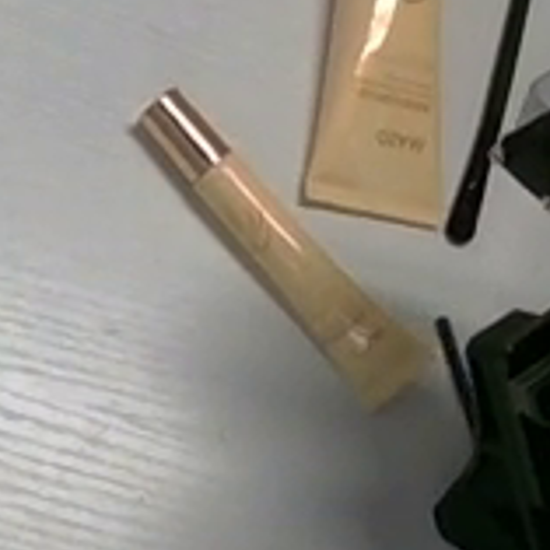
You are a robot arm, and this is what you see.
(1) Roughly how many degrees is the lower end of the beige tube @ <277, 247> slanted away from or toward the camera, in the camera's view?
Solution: Away by 2 deg.
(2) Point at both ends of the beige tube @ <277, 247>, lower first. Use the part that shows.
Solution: <403, 390> and <151, 104>
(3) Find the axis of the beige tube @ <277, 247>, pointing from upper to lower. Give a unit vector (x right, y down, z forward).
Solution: [0.66, 0.75, 0.04]
